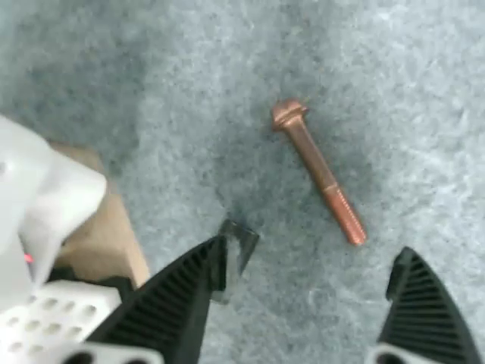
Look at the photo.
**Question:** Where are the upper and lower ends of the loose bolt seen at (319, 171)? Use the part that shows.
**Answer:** (279, 101) and (361, 243)

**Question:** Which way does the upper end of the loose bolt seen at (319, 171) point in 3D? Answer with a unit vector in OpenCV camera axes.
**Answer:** x=-0.50, y=-0.87, z=0.02

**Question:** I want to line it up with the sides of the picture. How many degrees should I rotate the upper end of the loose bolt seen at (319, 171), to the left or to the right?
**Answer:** turn it right by 30 degrees

